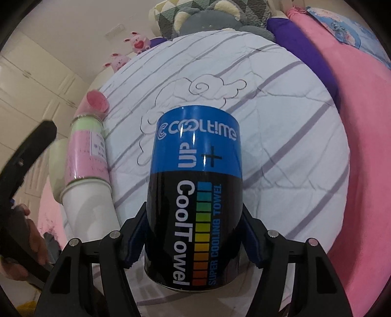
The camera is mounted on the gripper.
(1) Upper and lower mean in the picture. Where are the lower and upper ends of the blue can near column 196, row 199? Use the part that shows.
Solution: column 191, row 291 and column 199, row 105
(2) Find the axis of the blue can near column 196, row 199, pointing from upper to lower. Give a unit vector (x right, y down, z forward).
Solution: x=-0.04, y=0.95, z=-0.31
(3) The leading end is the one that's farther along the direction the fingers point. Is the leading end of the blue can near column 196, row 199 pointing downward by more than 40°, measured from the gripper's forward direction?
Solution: No.
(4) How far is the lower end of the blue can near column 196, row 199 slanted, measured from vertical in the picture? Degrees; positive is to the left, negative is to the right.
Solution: 3
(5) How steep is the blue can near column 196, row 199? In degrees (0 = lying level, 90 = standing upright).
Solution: 2°.
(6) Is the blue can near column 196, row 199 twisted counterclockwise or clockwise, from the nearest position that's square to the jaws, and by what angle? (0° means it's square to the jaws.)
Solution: 3° clockwise.
